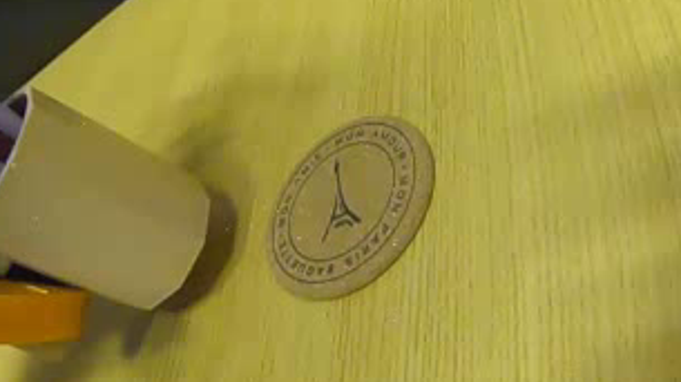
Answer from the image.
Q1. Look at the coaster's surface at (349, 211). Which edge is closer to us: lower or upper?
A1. lower

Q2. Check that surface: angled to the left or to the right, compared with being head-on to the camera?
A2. left

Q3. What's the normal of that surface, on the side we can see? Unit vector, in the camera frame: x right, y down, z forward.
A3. x=-0.65, y=-0.45, z=-0.61

